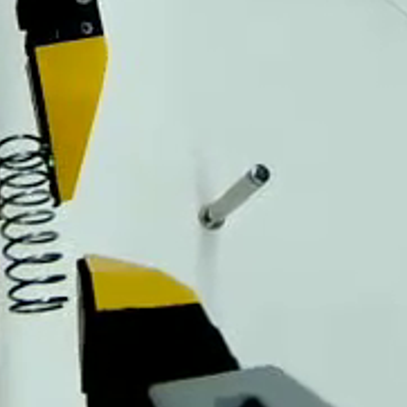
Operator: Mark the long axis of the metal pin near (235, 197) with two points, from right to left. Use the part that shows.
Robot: (266, 167) and (202, 225)
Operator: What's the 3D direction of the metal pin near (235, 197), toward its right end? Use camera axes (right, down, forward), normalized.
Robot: (0.42, -0.41, -0.81)
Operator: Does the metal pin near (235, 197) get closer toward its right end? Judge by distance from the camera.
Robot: Yes.
